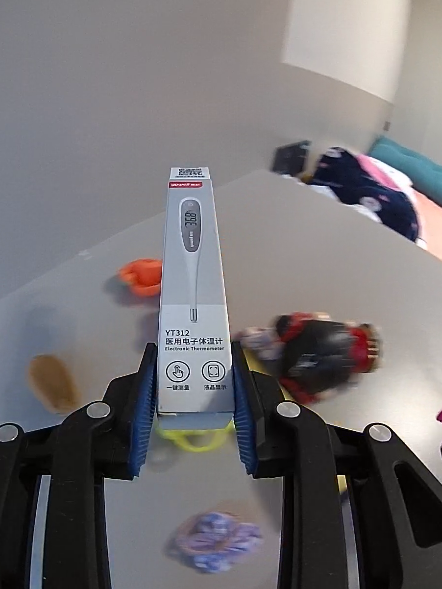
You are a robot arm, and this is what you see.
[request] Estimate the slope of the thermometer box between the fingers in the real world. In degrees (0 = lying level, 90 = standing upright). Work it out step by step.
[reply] Ends: upper (191,167); lower (194,429)
Axis, lower to upper (right, down, forward): [-0.07, -0.80, 0.59]
Up: [0.15, -0.70, -0.70]
Result: 8 degrees
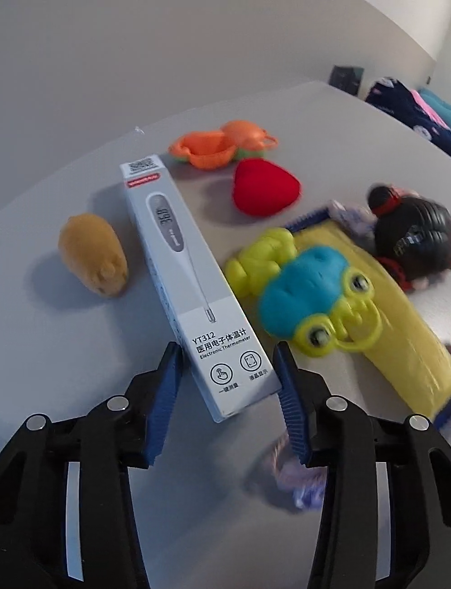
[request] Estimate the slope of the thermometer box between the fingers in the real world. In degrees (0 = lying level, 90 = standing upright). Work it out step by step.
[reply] Ends: upper (138,157); lower (249,409)
Axis, lower to upper (right, down, forward): [-0.41, -0.82, 0.40]
Up: [0.09, -0.49, -0.87]
Result: 1 degree
